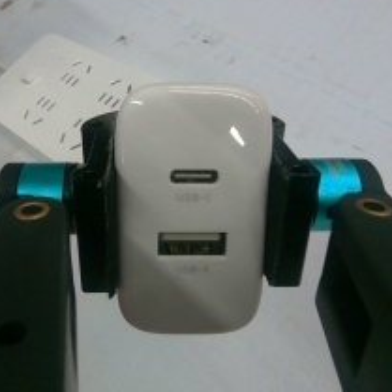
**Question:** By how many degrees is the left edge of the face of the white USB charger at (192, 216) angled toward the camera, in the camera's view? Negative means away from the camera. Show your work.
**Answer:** Normal (right, down, forward): (0.09, 0.23, -0.97)
Result: 5

